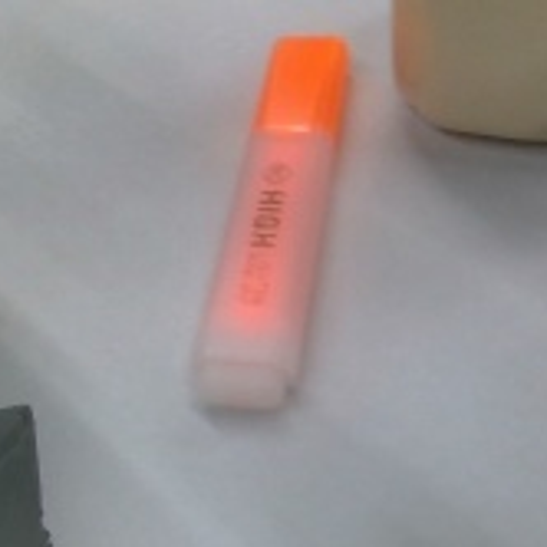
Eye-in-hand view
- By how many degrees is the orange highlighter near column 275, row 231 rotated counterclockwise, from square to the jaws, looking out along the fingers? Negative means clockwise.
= -14
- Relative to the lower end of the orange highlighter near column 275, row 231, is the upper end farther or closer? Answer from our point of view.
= Farther
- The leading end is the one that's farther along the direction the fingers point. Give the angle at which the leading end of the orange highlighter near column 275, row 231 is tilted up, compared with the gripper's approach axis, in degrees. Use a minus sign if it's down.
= 46
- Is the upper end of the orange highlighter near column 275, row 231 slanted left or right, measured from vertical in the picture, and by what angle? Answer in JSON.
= {"direction": "right", "degrees": 13}
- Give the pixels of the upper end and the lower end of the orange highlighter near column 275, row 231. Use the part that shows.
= column 319, row 33 and column 235, row 410
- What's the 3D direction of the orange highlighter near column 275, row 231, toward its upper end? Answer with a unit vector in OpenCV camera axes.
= (0.17, -0.80, 0.57)
